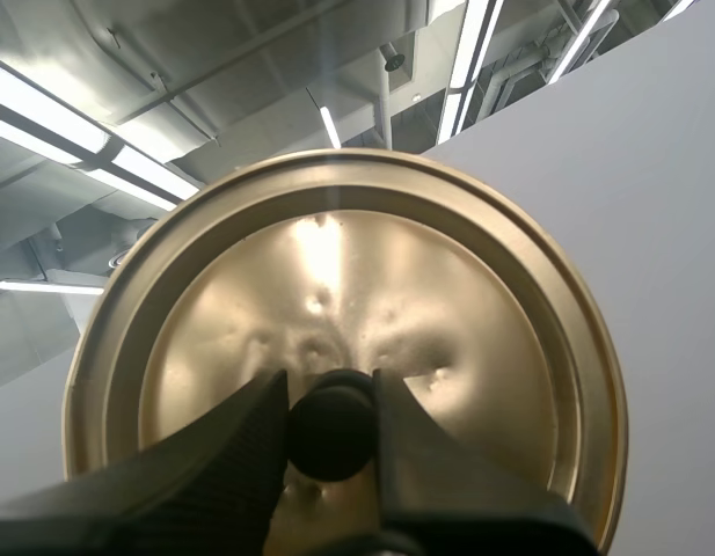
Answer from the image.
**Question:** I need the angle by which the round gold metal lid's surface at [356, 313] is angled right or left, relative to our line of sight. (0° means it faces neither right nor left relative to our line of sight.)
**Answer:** left by 4 degrees

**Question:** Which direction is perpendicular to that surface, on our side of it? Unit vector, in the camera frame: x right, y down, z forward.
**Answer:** [-0.08, -0.11, -0.99]

